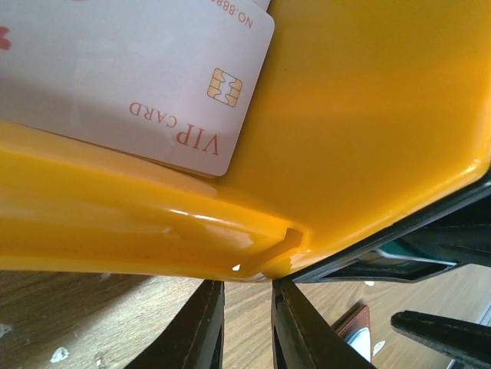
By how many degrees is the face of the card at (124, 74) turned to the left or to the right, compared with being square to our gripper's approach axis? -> 36 degrees to the right
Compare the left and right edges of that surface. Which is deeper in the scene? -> the right edge
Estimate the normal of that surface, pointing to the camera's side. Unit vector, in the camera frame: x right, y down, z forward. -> (0.59, 0.23, -0.77)
